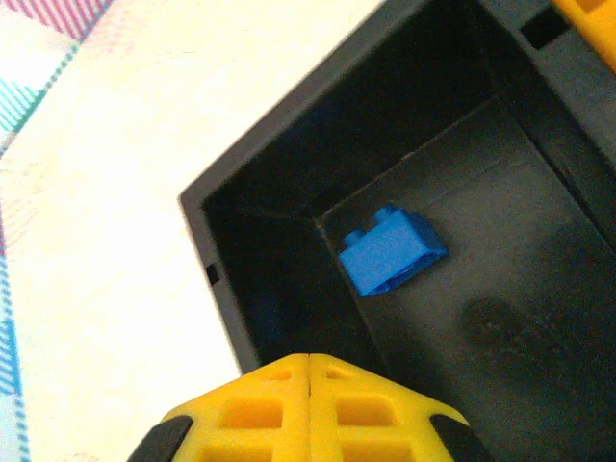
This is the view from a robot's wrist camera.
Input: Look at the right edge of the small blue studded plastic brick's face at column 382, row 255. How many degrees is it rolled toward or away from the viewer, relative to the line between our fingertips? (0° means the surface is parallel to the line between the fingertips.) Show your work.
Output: Normal (right, down, forward): [-0.45, -0.04, -0.89]
Line between the fingertips: [1.00, -0.01, 0.00]
Result: 27 deg toward the viewer
